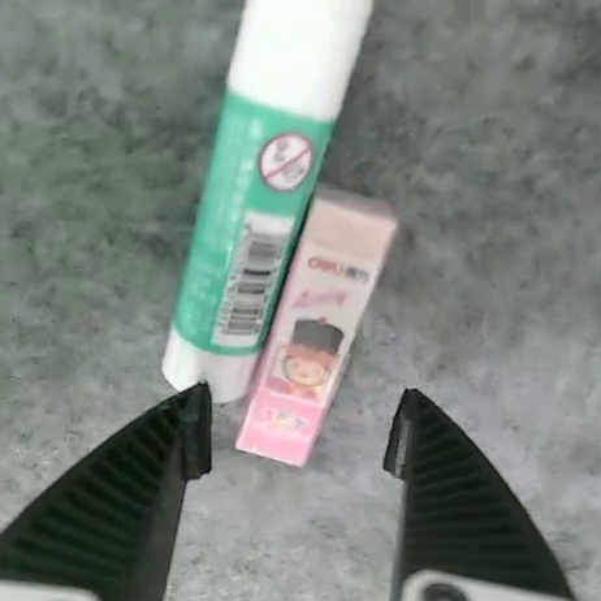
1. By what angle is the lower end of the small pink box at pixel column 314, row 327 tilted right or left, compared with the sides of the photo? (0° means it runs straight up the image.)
Left by 19 degrees.
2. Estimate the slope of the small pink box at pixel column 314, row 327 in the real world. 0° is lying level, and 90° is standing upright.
2 degrees.
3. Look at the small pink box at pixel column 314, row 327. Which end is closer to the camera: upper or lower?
The upper end.
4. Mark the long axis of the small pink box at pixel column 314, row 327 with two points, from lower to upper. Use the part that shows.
column 270, row 460 and column 359, row 195
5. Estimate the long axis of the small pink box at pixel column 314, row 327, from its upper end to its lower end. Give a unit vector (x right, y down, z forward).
x=-0.27, y=0.86, z=0.44
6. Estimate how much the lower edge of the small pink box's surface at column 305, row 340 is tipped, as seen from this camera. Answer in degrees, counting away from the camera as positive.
32
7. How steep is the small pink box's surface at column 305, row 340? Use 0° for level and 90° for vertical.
4 degrees.
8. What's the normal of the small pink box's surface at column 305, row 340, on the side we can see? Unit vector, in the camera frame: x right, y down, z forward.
x=0.02, y=0.47, z=-0.88
